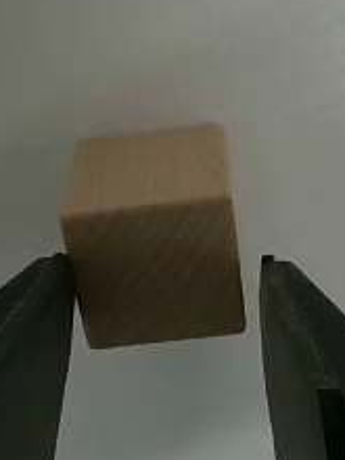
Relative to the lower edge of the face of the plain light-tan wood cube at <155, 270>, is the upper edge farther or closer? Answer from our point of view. closer
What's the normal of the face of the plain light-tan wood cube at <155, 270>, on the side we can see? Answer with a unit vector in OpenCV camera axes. (-0.01, 0.54, -0.84)
